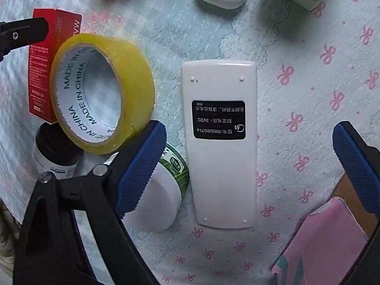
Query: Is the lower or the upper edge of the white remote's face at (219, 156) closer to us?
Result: upper
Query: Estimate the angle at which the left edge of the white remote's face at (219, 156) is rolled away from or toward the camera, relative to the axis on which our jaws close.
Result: 0°
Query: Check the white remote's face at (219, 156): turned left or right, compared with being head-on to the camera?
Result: left
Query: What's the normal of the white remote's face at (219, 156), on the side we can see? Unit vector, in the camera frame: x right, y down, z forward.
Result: (-0.26, 0.39, -0.88)
